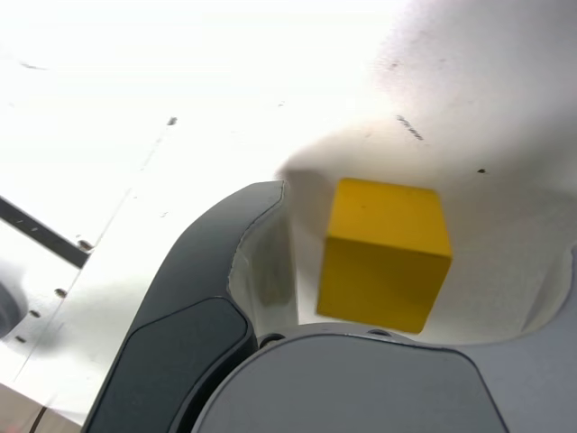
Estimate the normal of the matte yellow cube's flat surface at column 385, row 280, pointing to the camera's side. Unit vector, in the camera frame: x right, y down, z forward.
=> x=-0.20, y=0.56, z=-0.81
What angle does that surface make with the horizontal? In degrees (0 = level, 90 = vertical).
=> 1°
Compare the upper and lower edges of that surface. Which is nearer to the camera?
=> upper
